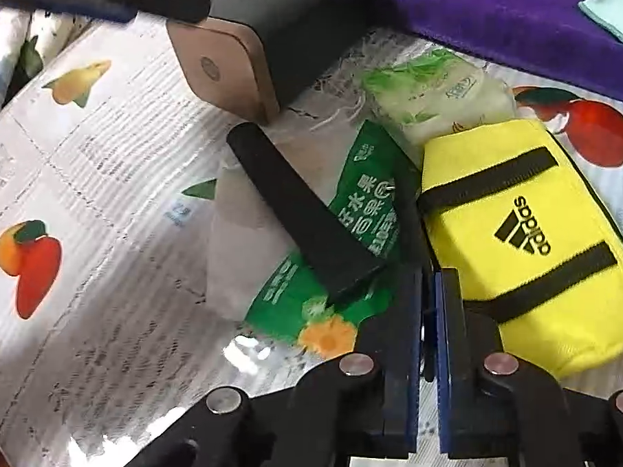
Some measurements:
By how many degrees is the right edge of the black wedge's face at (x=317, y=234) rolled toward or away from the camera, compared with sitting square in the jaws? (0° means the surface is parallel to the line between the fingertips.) toward the camera by 9°
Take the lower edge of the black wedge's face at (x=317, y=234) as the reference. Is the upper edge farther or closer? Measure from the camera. farther
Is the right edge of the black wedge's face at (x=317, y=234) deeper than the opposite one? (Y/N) N
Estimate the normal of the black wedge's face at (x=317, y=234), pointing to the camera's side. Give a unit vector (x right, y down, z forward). (-0.34, -0.58, -0.74)
